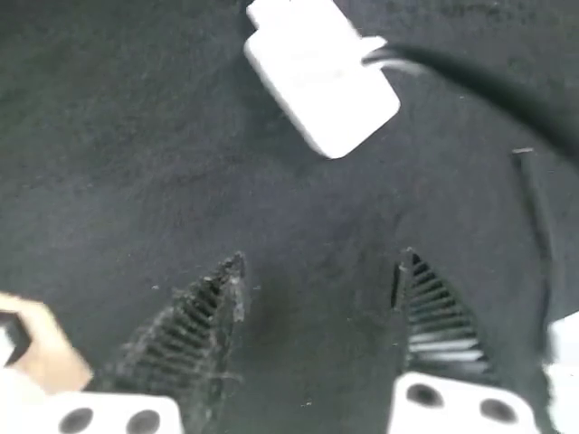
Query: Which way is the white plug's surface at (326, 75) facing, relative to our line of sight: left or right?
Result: right
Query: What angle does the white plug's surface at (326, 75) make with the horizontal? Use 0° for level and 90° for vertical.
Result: 3°
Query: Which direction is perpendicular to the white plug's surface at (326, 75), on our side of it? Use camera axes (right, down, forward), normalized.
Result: x=0.30, y=0.24, z=-0.92
